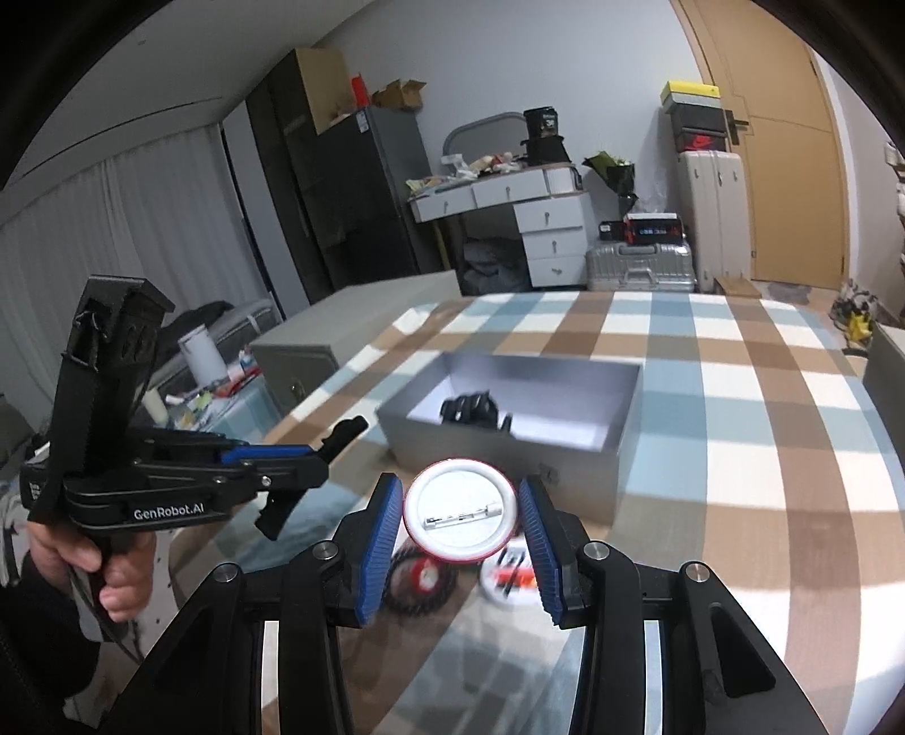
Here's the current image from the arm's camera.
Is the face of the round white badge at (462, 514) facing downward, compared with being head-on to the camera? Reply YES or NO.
NO
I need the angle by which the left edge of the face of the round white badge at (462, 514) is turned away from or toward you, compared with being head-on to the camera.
1 deg away from me
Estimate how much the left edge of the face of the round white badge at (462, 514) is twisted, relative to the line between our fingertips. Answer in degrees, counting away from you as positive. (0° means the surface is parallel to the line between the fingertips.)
1
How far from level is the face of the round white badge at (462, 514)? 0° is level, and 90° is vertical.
20 deg
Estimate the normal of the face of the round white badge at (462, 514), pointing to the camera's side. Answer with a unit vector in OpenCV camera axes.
[-0.04, -0.73, -0.68]
